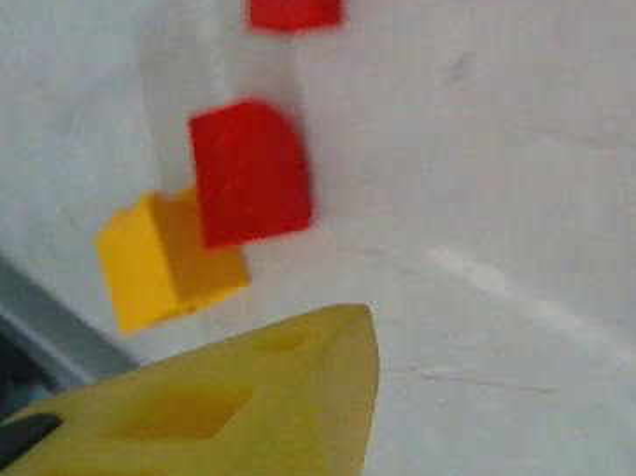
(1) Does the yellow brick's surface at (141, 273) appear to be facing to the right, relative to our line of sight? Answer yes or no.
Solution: No
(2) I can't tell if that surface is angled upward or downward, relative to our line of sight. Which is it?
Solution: Downward
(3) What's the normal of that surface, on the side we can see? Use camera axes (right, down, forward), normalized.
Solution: [-0.61, 0.10, -0.79]
